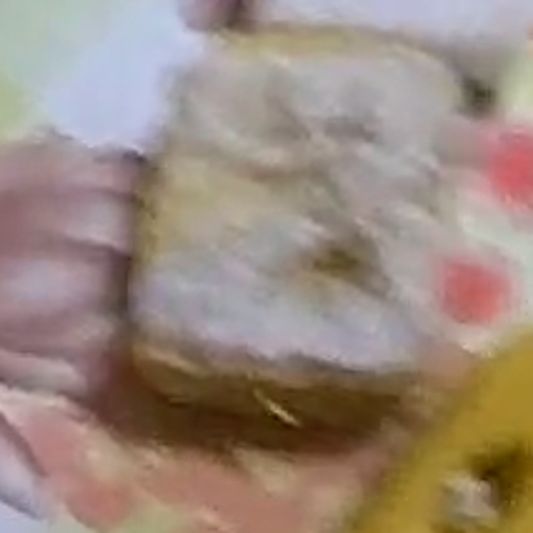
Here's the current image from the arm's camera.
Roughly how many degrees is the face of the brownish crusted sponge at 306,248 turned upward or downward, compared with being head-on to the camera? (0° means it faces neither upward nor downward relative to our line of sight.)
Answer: 15° up
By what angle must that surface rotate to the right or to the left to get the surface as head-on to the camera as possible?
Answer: turn it 5° left
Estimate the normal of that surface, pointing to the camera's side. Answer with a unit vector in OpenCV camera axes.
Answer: x=0.06, y=-0.25, z=-0.97
